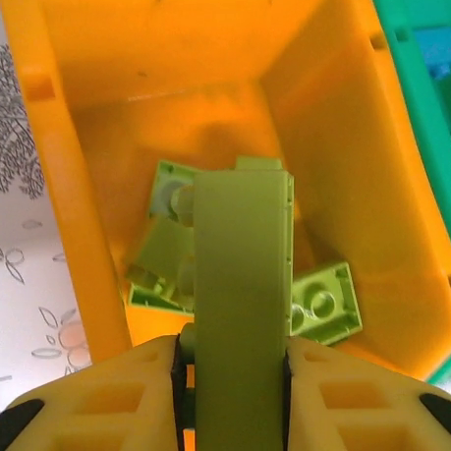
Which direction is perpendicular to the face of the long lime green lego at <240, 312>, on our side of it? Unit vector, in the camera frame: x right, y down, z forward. x=-0.04, y=0.06, z=-1.00
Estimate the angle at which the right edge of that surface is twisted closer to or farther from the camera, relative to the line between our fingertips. 2° closer to the camera
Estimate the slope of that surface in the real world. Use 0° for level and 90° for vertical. 20°
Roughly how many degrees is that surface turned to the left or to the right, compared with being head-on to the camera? 0°
